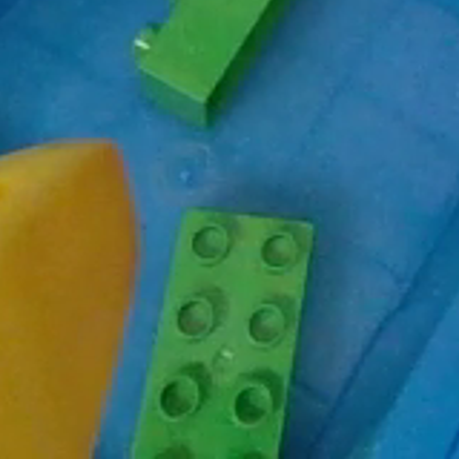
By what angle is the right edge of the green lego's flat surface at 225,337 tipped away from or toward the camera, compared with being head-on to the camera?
0 deg.

